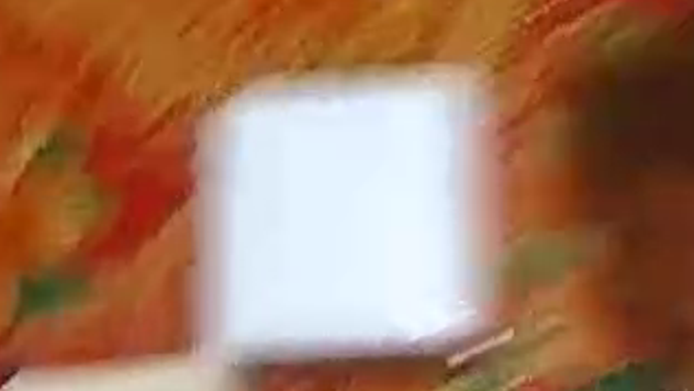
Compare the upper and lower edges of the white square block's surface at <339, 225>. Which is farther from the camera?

The upper edge

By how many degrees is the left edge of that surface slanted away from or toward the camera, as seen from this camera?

Away from the camera by 8 deg

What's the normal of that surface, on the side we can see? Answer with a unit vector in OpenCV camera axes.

(-0.13, -0.31, -0.94)

